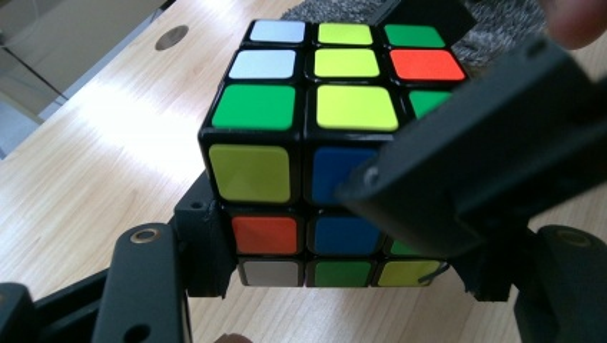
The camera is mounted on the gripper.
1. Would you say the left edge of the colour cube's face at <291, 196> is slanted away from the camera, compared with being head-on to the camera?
yes
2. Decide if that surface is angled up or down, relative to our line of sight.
down
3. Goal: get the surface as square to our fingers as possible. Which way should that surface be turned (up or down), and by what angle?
turn it up by 26°
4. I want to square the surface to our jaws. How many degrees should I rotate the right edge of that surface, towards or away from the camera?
turn it away from the camera by 4°
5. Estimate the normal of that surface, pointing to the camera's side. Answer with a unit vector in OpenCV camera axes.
x=-0.08, y=0.70, z=-0.71
